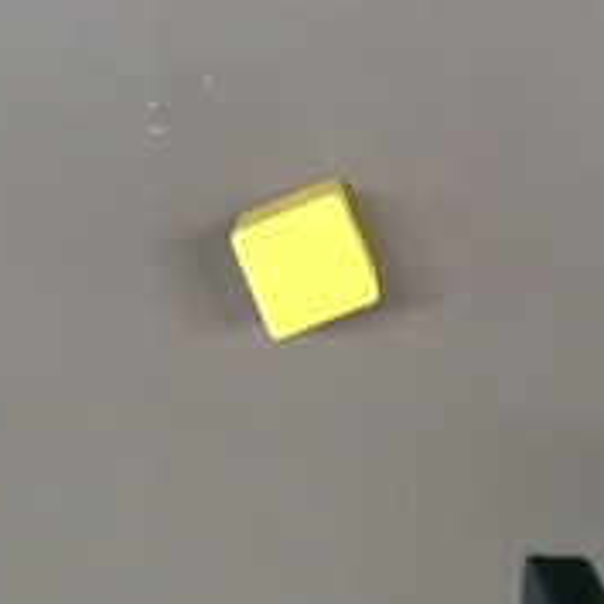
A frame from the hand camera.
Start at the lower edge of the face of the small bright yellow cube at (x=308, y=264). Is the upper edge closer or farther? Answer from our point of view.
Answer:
Closer.
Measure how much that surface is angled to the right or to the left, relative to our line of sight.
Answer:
To the left by 2°.
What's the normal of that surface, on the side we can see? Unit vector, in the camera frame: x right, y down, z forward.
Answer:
[-0.04, 0.22, -0.97]
